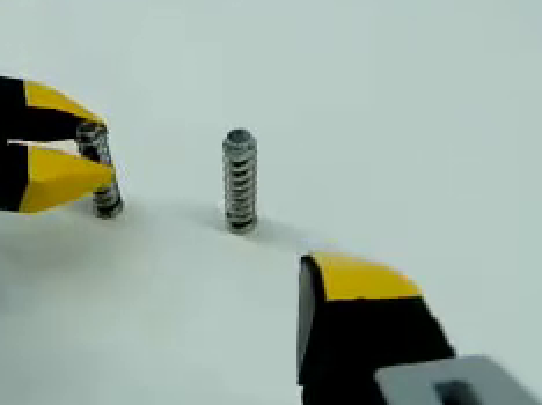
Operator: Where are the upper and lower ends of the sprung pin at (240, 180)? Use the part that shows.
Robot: (238, 128) and (241, 232)
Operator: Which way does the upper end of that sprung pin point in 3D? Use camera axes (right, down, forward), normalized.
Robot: (0.01, -0.70, -0.71)
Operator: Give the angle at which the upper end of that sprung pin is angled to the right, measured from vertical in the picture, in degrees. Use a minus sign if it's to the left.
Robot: -2
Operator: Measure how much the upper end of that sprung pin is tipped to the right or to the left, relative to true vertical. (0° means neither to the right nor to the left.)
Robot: left by 1 degree
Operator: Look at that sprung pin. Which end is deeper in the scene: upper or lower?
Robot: lower
